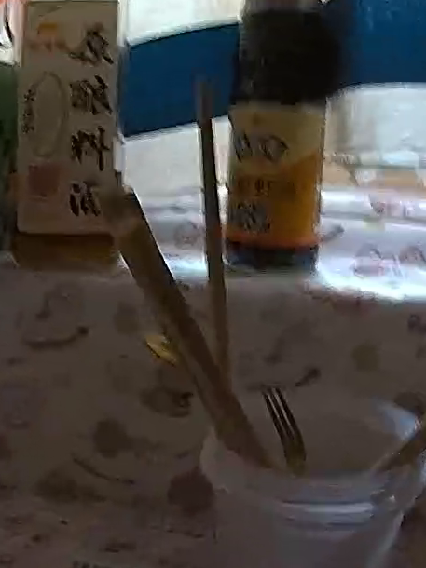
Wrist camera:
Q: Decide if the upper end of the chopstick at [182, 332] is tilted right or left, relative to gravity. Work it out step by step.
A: Ends: upper [108, 190]; lower [259, 472]
Axis, lower to upper (right, down, forward): x=-0.31, y=-0.71, z=-0.63
Up: x=0.04, y=-0.98, z=-0.19
Result: Left.
